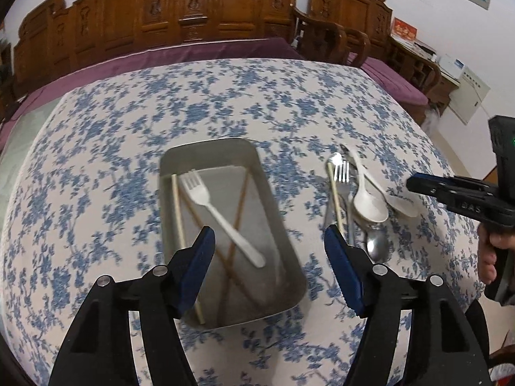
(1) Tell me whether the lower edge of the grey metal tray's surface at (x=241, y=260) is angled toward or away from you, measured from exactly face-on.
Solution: toward me
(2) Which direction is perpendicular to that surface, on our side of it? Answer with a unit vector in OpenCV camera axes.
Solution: x=0.11, y=-0.52, z=-0.85
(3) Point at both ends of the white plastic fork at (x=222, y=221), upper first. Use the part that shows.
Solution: (x=183, y=173) and (x=263, y=266)
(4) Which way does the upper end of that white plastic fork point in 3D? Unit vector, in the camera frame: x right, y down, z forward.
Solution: x=-0.67, y=-0.67, z=0.32
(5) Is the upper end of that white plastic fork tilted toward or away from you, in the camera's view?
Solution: away from me
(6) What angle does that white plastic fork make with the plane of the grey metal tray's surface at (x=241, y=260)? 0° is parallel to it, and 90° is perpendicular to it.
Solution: 1°
